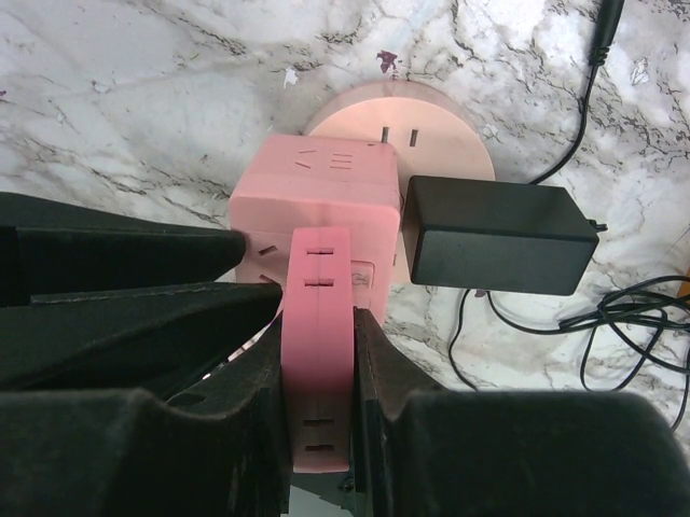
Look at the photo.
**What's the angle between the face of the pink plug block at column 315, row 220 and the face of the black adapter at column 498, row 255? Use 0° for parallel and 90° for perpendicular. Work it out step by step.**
Normal (right, down, forward): (-0.03, 0.54, -0.84)
Other normal: (-0.04, 0.56, -0.82)
Result: 2 deg

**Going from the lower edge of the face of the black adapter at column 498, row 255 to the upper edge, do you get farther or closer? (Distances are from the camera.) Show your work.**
Normal (right, down, forward): (-0.04, 0.56, -0.82)
Result: closer

